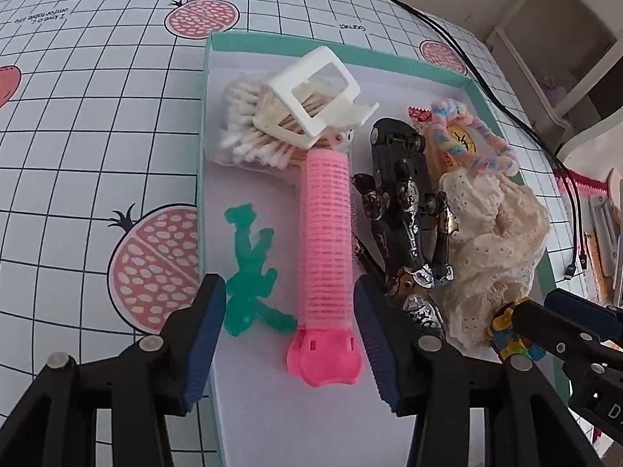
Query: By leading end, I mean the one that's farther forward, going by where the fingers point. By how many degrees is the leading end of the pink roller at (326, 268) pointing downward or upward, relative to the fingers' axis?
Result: up by 54 degrees
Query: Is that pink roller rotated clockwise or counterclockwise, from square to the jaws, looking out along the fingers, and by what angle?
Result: CW by 1 degree
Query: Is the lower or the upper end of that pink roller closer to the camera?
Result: lower
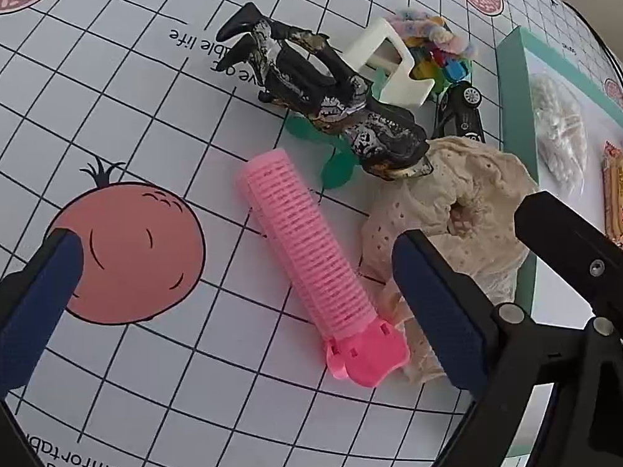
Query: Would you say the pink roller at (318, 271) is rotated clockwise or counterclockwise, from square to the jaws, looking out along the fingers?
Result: CCW
